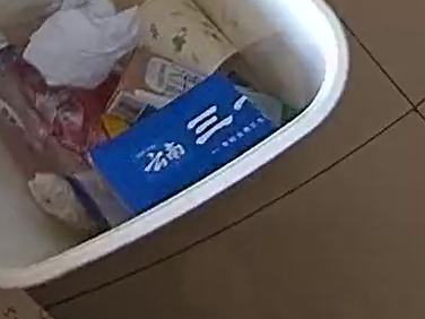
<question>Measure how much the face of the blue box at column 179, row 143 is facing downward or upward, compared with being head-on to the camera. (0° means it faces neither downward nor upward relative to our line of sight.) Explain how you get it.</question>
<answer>Normal (right, down, forward): (0.01, -0.07, -1.00)
Result: 6 deg up</answer>
